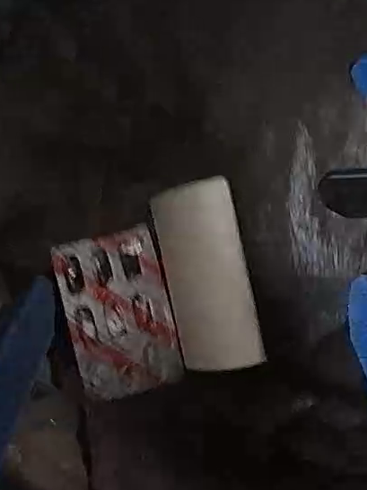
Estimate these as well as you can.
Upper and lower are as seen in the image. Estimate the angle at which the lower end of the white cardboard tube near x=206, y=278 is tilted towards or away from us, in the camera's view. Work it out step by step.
Ends: lower x=231, y=371; upper x=180, y=185
Axis, upper to lower (right, down, forward): x=0.25, y=0.96, z=-0.07
Result: 0°
